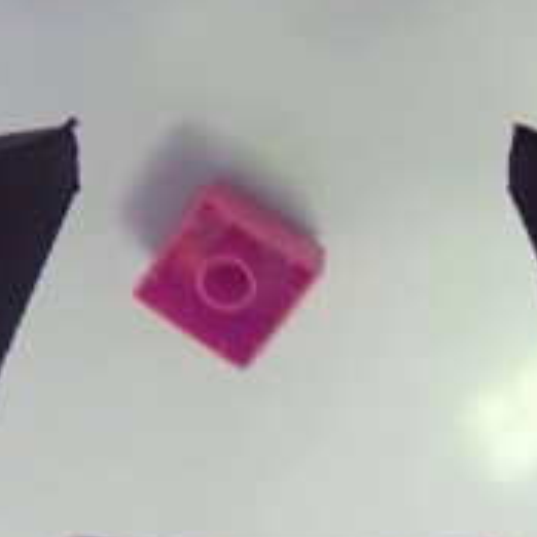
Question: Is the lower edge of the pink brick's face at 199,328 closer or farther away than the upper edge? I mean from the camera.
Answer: Farther away

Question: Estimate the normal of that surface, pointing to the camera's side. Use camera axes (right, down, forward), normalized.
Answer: (-0.08, 0.17, -0.98)

